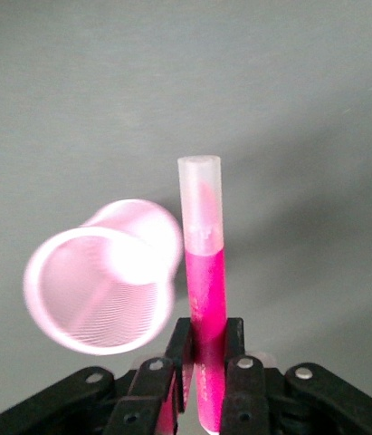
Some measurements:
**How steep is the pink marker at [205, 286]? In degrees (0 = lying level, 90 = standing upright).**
2°

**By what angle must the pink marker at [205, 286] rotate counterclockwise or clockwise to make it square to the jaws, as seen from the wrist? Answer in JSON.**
{"turn": "none", "degrees": 0}

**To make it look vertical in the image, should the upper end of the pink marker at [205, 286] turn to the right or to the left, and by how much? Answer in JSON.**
{"turn": "right", "degrees": 2}

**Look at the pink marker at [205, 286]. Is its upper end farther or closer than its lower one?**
closer

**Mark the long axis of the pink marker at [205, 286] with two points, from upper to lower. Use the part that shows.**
[200, 156] and [212, 433]

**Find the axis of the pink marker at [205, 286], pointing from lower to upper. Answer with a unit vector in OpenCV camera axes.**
(-0.05, -0.95, -0.31)

